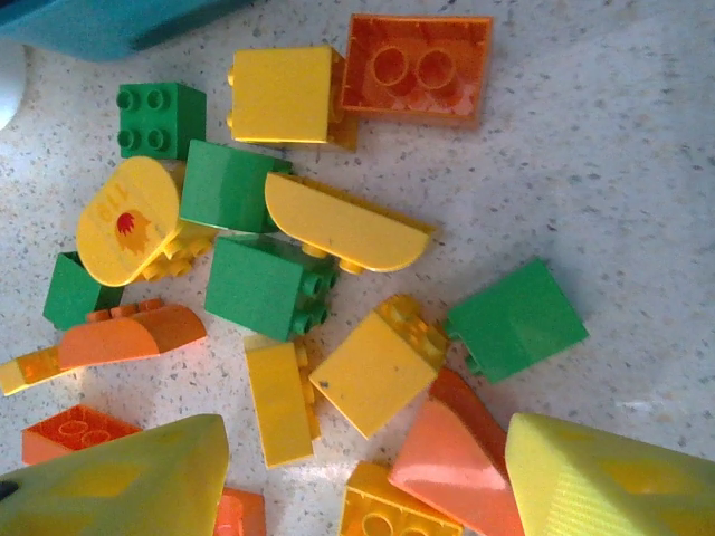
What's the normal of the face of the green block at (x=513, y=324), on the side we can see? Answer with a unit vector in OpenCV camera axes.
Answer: [-0.32, 0.11, -0.94]
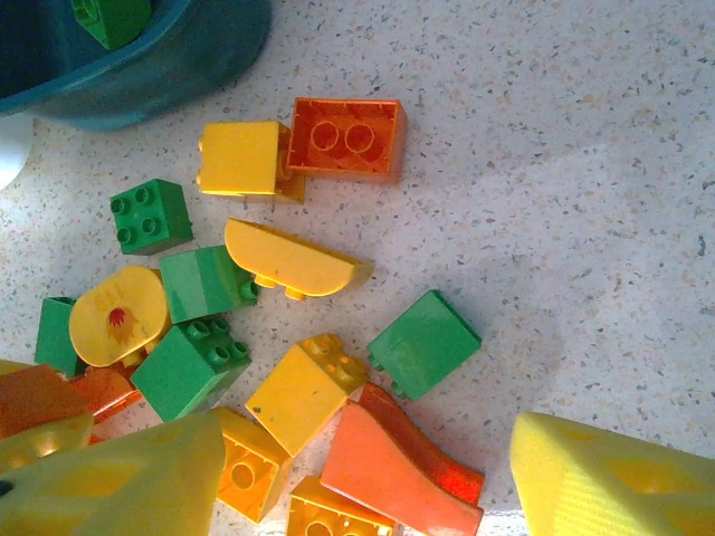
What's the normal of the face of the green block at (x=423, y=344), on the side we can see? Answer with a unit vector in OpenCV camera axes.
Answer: [-0.29, -0.02, -0.96]
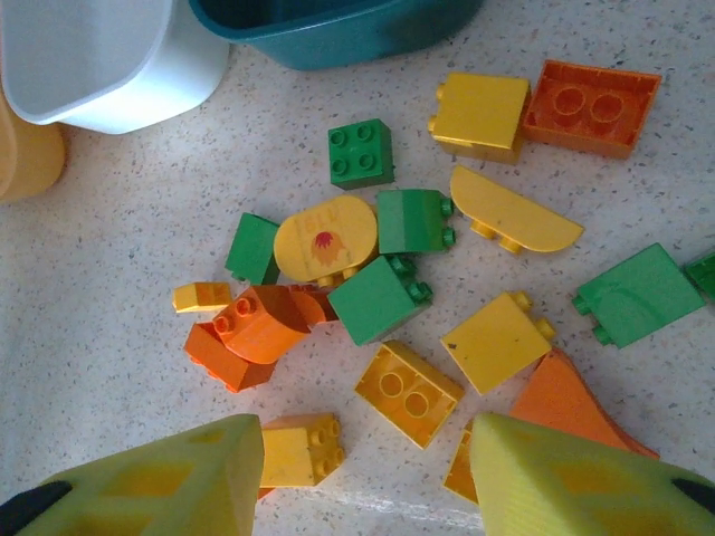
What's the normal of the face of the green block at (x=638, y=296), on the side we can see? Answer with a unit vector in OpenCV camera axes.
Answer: [-0.41, -0.06, -0.91]
